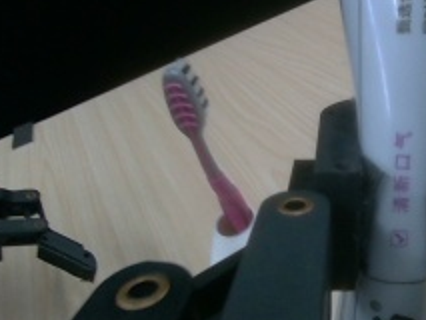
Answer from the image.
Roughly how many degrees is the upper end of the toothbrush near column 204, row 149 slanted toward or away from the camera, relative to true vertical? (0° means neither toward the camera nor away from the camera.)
0 degrees
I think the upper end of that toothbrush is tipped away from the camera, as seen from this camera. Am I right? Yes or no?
No
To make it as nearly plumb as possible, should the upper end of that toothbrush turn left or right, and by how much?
0 degrees
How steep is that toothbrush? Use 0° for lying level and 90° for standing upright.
90 degrees
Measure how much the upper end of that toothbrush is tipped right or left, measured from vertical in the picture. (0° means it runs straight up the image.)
25 degrees left
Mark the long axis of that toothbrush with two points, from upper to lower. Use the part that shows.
column 164, row 65 and column 243, row 231
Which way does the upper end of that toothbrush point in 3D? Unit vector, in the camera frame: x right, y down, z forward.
(-0.32, -0.70, -0.64)
